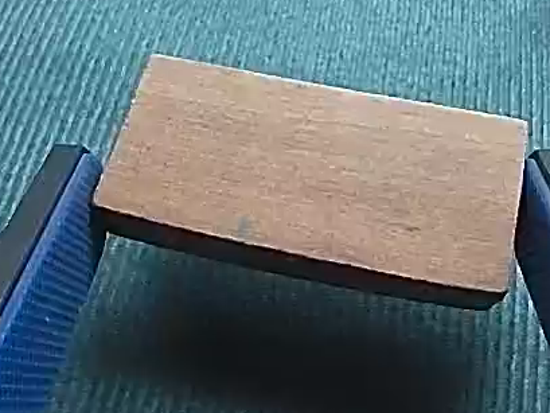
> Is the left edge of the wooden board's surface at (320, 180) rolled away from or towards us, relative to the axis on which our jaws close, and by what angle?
1 degree away.
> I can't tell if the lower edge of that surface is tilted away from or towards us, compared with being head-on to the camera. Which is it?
Towards.
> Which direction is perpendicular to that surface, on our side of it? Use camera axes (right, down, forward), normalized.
x=-0.04, y=-0.37, z=-0.93
